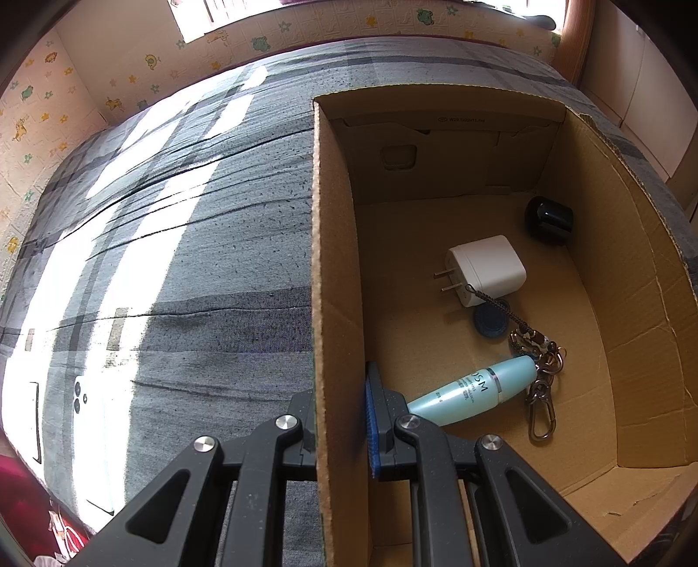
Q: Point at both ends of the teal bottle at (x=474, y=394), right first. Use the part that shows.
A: (x=535, y=364) and (x=410, y=418)
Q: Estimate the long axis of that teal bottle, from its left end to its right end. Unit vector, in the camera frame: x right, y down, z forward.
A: (0.95, -0.31, -0.02)
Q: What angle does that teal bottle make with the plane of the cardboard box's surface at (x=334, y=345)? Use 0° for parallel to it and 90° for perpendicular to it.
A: 73 degrees
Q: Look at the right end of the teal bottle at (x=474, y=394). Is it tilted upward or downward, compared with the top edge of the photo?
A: Upward
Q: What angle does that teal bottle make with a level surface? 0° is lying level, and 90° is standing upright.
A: 2 degrees
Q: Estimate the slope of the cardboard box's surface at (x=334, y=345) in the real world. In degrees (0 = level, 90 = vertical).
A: 76 degrees
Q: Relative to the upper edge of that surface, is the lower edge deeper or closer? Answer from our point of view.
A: Closer
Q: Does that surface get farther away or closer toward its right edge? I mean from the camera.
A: Farther away
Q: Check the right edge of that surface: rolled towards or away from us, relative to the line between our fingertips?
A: Away from us
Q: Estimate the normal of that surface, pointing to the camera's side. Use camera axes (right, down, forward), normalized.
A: (0.93, -0.22, -0.29)
